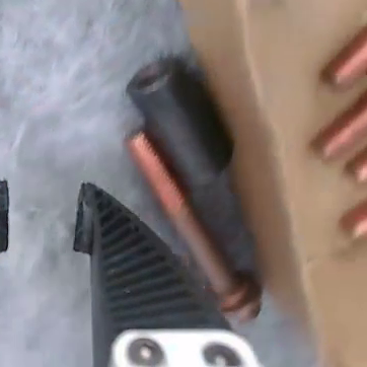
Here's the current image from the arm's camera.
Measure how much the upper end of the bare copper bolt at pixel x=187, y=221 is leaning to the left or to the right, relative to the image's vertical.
33 degrees left

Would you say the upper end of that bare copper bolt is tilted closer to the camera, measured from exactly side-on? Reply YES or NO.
YES

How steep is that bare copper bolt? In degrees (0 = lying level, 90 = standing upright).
0 degrees

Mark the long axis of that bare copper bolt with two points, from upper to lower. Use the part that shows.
x=132, y=136 and x=250, y=319

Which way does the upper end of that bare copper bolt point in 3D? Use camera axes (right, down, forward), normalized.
x=-0.45, y=-0.76, z=-0.47

